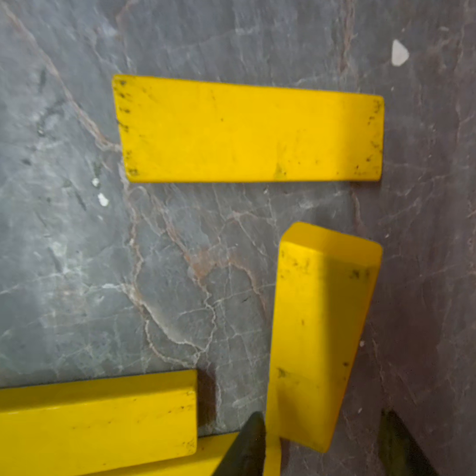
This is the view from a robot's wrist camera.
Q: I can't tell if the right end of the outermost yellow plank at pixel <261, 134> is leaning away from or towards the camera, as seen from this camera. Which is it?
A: away
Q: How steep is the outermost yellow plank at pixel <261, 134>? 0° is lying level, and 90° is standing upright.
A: 2°
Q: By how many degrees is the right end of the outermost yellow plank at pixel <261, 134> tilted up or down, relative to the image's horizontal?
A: down by 2°
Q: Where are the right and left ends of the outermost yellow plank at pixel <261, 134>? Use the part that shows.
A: <384, 138> and <118, 129>
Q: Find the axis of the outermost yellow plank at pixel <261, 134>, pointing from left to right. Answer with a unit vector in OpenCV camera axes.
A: [0.99, -0.08, 0.07]
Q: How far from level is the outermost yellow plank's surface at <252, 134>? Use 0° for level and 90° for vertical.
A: 2°
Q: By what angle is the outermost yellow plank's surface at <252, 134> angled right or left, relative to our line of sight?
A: right by 8°
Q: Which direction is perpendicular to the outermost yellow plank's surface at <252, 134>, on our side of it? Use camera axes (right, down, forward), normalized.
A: [0.08, 0.17, -0.98]
